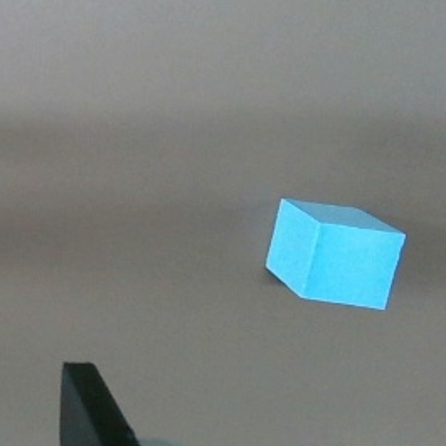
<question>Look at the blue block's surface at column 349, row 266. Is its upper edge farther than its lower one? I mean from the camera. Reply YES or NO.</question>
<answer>NO</answer>
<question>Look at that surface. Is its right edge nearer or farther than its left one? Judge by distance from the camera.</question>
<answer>Farther</answer>
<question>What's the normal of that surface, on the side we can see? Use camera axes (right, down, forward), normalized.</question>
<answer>(0.28, 0.30, -0.91)</answer>
